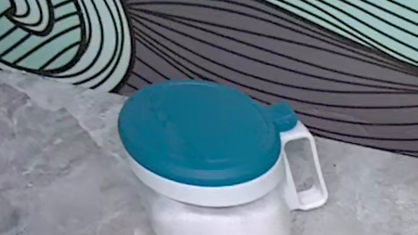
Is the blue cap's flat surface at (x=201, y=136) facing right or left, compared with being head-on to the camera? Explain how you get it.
Normal (right, down, forward): [-0.10, -0.79, -0.61]
Result: left
